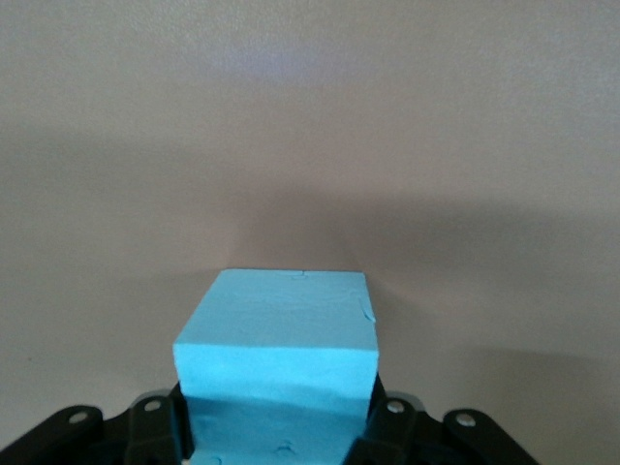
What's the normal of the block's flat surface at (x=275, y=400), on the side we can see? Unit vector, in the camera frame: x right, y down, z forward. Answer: x=-0.04, y=0.35, z=-0.94
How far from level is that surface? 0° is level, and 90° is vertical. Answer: 4°
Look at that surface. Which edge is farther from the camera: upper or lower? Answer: lower
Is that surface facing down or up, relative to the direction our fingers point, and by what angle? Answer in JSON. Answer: {"direction": "down", "degrees": 14}
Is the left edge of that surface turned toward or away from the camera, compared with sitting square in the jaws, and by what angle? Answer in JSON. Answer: {"direction": "away", "degrees": 2}
